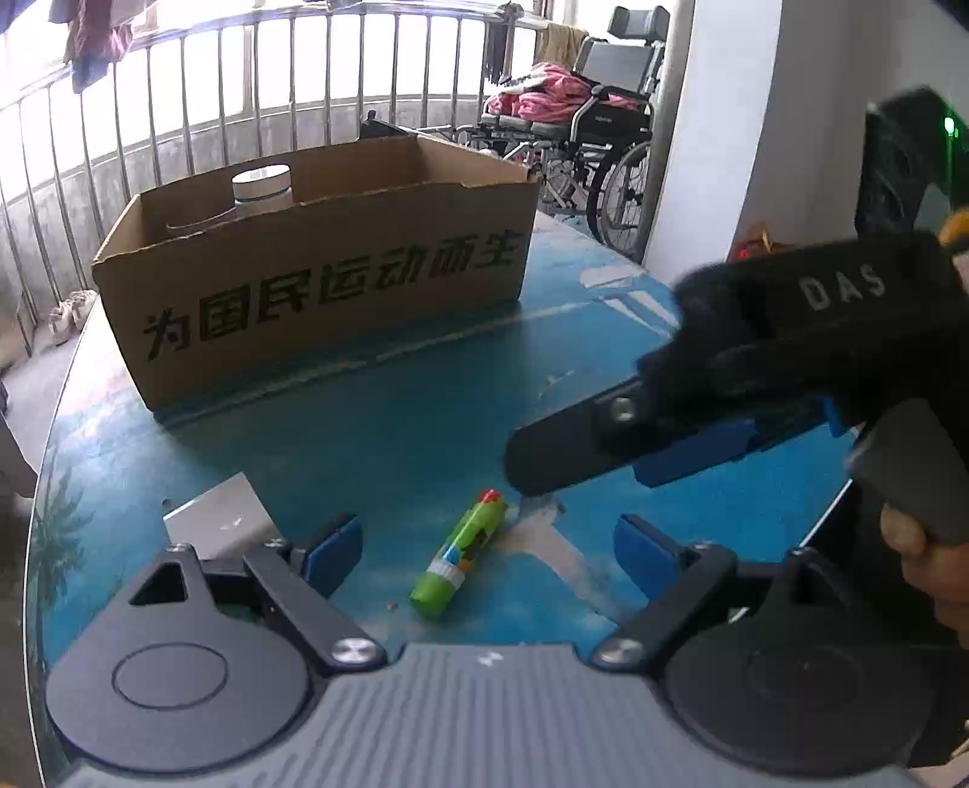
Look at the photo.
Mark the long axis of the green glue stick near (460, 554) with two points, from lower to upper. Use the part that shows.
(420, 615) and (499, 492)
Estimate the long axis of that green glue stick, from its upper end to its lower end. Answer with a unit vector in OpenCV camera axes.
[-0.47, 0.60, -0.65]
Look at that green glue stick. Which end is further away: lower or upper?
upper
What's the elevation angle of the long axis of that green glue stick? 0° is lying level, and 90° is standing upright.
4°
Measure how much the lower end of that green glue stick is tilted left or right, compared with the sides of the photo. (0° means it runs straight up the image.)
32° left
